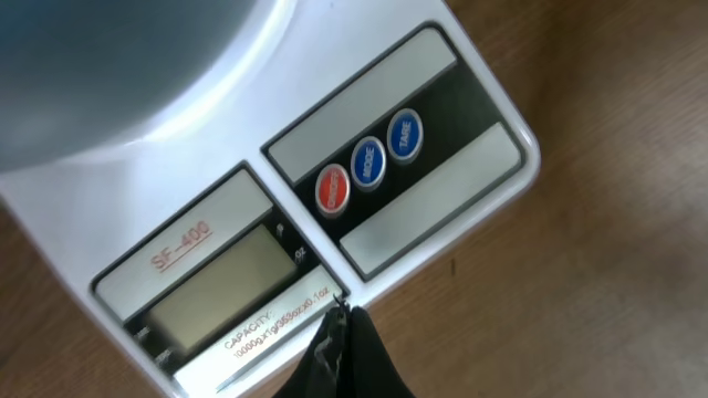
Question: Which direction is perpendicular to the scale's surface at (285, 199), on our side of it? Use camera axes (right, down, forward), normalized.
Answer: (0.02, 0.11, -0.99)

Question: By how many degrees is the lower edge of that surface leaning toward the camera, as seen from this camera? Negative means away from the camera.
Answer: -7

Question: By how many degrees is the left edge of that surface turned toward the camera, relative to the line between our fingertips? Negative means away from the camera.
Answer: 1

